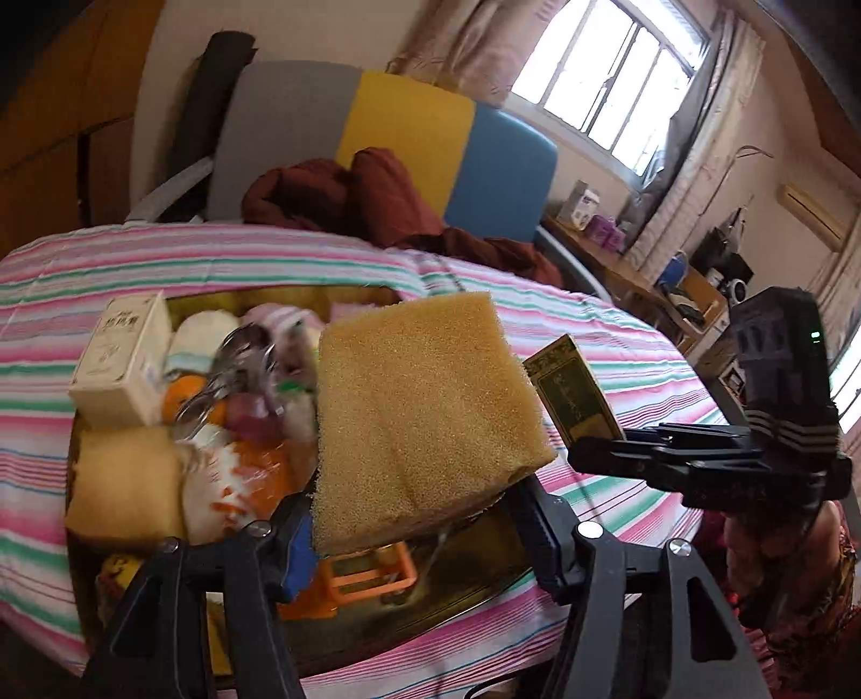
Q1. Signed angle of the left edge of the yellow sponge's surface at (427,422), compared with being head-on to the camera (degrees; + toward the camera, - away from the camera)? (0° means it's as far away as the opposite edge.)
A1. 0

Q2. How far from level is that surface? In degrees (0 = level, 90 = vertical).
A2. 25 degrees

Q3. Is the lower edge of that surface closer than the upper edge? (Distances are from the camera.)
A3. yes

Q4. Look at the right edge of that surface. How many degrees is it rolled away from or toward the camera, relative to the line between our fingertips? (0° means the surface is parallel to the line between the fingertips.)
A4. toward by 1 degree

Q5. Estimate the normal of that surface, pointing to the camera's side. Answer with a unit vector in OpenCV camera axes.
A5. x=0.01, y=-0.58, z=-0.82

